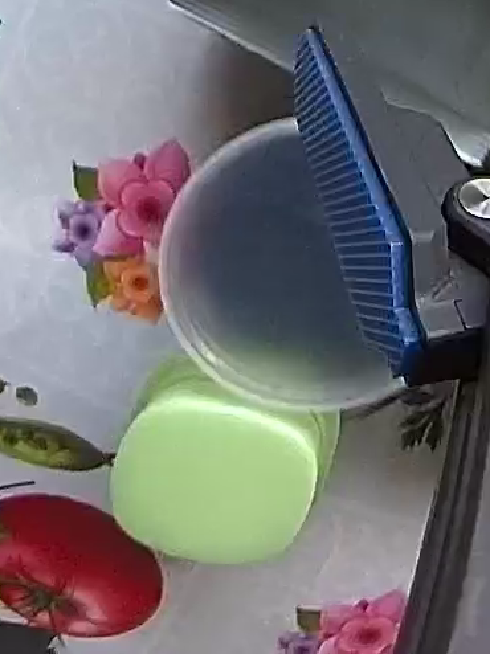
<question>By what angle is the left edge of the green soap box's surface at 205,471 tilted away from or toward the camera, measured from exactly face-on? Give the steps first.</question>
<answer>Normal (right, down, forward): x=-0.13, y=0.25, z=-0.96
Result: 11° away from the camera.</answer>
